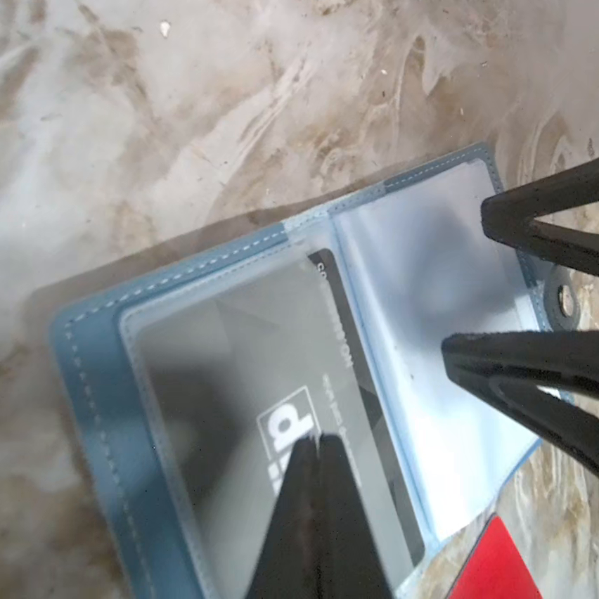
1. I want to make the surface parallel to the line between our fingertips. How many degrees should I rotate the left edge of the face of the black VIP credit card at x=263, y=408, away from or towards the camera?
Turn it 32° away from the camera.
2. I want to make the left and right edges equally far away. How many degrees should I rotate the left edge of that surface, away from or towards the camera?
Turn it 27° away from the camera.
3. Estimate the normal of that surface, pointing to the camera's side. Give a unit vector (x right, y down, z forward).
x=0.50, y=0.03, z=-0.86
